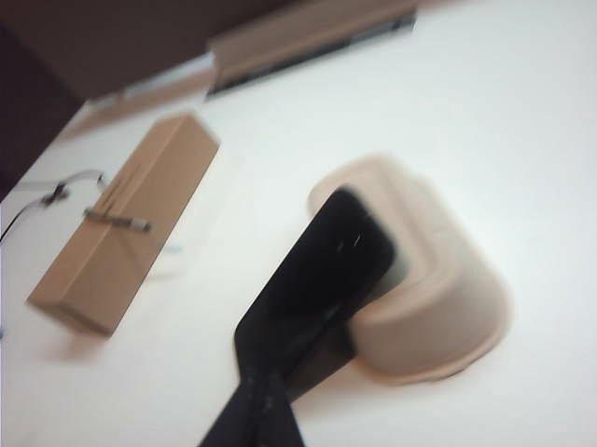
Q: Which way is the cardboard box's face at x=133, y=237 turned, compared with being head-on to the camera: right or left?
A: Right.
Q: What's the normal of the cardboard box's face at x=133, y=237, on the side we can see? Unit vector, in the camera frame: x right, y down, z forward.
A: x=0.83, y=-0.09, z=-0.55
